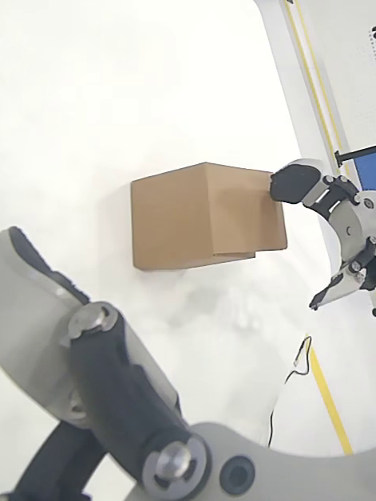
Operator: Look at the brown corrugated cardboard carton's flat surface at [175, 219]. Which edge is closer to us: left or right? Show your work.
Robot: Normal (right, down, forward): (-0.64, 0.05, -0.76)
Result: Right
